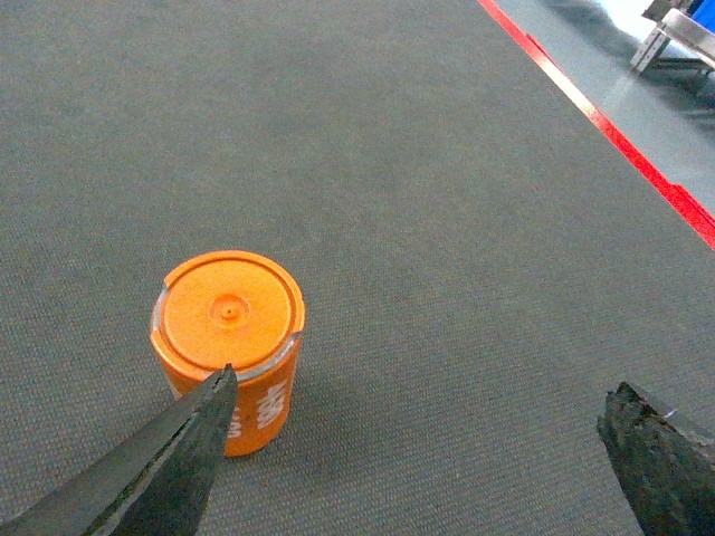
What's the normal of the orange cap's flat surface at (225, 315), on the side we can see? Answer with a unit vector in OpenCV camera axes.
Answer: (0.15, -0.62, -0.77)
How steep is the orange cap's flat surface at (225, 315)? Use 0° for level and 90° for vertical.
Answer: 2 degrees
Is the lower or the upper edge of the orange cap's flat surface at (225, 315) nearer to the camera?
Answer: Lower
